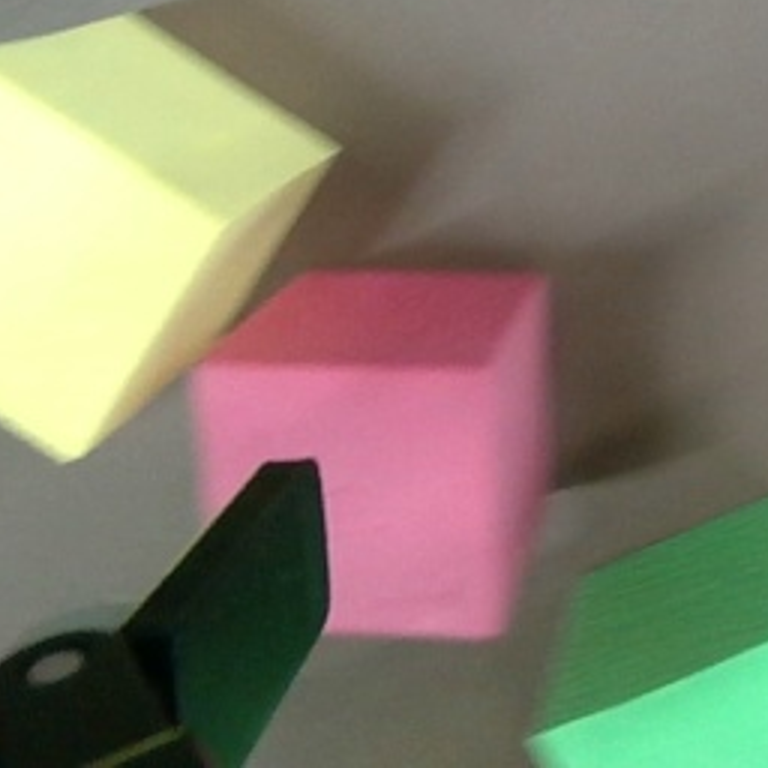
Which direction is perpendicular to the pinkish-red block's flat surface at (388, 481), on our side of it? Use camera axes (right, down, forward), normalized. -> x=-0.30, y=0.40, z=-0.87
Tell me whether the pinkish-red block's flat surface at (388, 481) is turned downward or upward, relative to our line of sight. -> Downward.
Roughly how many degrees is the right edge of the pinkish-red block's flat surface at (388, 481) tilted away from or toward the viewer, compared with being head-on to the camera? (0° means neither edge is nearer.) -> Toward the viewer by 19°.
